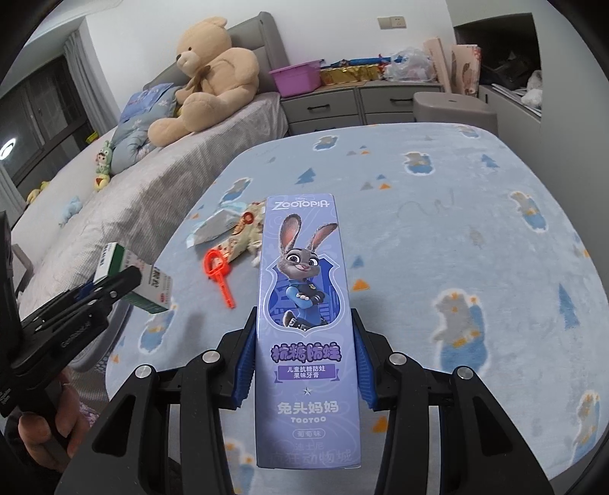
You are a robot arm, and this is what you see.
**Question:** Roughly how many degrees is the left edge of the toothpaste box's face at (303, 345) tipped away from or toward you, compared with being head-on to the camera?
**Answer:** away from me by 1°

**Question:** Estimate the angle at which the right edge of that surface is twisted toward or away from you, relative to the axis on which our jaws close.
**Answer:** toward me by 1°

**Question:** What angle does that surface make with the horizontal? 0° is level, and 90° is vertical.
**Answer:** 17°

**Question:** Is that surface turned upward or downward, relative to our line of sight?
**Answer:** upward

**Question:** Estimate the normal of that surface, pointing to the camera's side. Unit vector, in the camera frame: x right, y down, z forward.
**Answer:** [-0.02, -0.58, -0.81]

